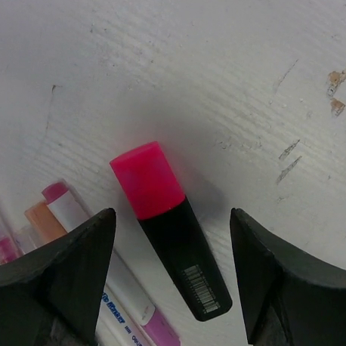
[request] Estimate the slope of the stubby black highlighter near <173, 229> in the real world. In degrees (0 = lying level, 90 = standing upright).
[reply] 3°
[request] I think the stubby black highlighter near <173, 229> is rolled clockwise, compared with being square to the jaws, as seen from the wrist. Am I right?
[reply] no
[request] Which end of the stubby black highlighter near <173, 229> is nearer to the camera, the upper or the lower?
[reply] the upper end
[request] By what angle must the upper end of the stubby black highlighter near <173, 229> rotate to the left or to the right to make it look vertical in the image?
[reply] turn it to the right by 27°
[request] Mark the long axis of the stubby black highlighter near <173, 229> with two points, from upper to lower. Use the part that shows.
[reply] <131, 149> and <218, 316>
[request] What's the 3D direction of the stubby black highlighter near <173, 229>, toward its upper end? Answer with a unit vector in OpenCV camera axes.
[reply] x=-0.42, y=-0.87, z=-0.27
